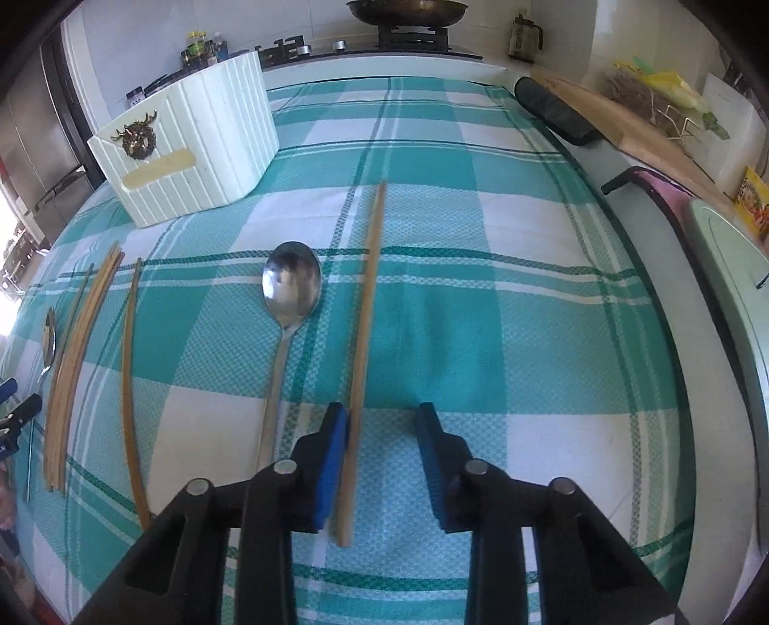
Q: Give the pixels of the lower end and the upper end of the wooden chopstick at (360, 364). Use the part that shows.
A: (343, 546) and (382, 181)
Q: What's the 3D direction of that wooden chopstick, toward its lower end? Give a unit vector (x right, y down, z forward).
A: [-0.06, 0.83, -0.55]
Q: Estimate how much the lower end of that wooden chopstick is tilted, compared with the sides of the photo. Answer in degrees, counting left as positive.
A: 6
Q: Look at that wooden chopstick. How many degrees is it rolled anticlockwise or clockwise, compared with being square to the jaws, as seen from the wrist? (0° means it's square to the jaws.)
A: Clockwise by 6°.
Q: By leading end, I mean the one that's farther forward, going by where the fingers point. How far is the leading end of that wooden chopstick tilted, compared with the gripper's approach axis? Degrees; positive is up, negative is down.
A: 46
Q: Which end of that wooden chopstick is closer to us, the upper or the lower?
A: Lower.
